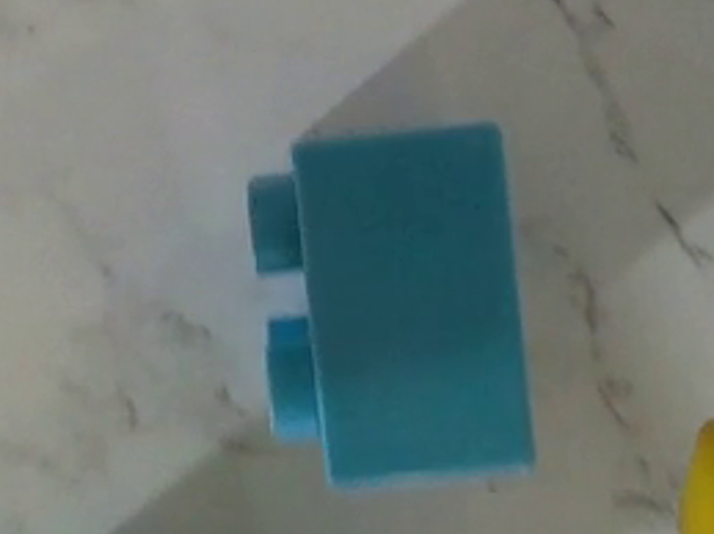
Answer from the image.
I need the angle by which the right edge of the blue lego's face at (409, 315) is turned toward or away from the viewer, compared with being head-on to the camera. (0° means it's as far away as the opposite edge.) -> Away from the viewer by 8 deg.
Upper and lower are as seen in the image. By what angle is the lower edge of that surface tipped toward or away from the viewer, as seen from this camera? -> Away from the viewer by 9 deg.
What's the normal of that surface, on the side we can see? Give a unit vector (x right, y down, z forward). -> x=0.09, y=0.11, z=-0.99
